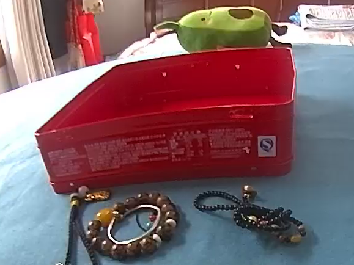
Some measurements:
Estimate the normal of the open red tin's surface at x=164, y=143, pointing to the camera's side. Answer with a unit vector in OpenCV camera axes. x=-0.22, y=0.39, z=-0.89
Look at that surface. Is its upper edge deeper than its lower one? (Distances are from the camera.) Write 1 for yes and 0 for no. 0
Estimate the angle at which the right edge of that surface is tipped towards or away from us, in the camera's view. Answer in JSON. {"direction": "towards", "degrees": 16}
